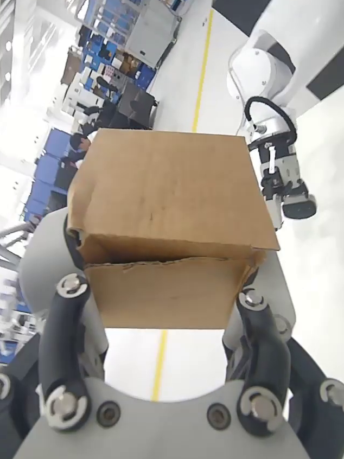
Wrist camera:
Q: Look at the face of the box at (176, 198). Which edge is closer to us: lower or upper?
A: the lower edge
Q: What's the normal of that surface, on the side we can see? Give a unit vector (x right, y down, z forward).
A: (0.06, -0.65, -0.76)
